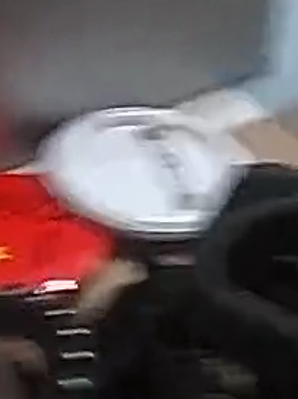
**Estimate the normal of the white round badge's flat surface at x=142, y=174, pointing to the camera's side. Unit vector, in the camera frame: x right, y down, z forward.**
x=0.12, y=-0.79, z=-0.60

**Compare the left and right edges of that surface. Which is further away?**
The right edge.

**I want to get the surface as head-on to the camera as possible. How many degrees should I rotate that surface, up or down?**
Turn it 54 deg down.

